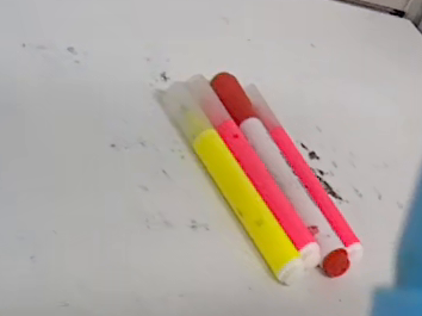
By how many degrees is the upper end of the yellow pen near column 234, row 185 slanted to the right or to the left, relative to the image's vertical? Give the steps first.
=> Ends: upper column 167, row 84; lower column 295, row 277
Result: 33 degrees to the left
